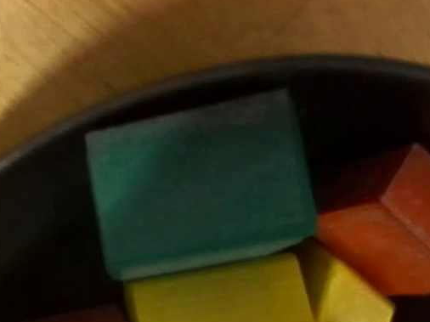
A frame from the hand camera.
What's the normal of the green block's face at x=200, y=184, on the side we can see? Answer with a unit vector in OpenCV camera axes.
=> [0.17, -0.07, -0.98]
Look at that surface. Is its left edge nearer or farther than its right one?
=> nearer
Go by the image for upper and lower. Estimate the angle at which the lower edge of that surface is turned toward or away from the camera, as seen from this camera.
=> toward by 2 deg
